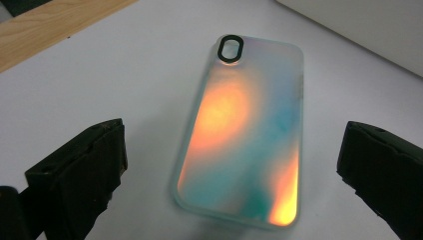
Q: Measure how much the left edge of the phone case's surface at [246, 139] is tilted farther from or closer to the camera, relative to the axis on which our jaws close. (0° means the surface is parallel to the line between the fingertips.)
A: 2° closer.
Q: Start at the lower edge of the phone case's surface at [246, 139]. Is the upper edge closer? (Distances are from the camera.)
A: No.
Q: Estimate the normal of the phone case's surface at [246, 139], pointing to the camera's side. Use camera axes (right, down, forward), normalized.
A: x=0.03, y=-0.48, z=-0.88
